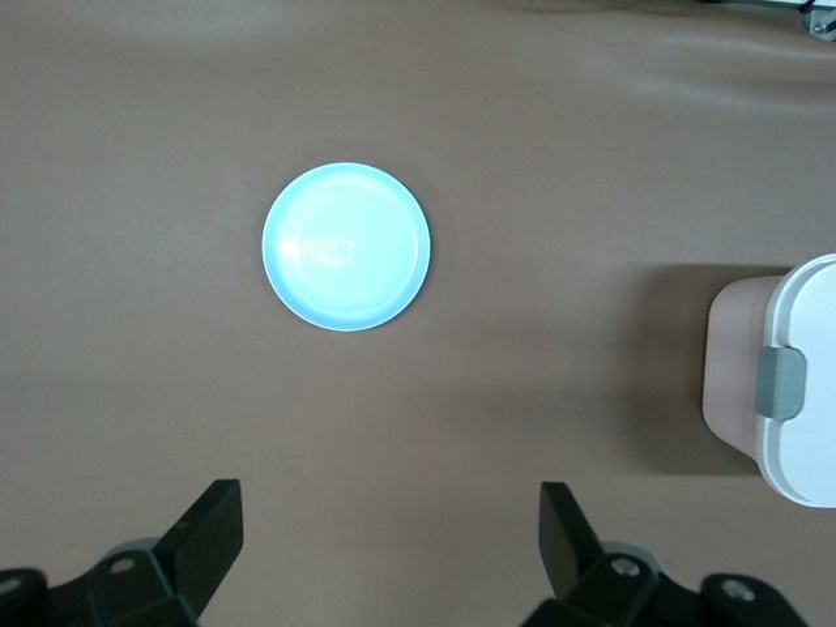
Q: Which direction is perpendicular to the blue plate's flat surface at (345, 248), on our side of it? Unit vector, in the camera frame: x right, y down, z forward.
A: x=0.04, y=0.07, z=-1.00
